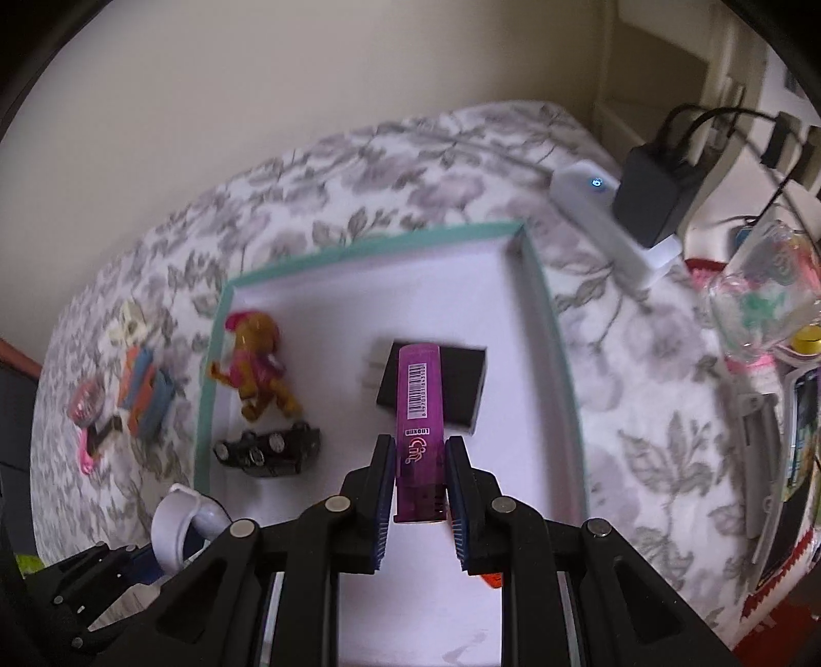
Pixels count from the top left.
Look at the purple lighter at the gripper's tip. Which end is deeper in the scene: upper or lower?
the upper end
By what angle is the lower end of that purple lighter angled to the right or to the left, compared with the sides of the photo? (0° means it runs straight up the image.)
to the right by 3°
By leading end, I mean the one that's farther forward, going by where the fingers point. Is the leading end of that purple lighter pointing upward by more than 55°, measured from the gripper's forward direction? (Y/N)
N
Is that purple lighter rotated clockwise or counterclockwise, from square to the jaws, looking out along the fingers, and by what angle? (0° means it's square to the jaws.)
counterclockwise by 3°
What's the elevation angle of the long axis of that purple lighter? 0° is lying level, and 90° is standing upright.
7°
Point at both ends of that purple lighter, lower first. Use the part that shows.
(x=424, y=521) and (x=416, y=343)
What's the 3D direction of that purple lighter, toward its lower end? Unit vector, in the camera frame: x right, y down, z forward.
(0.03, 0.83, -0.55)
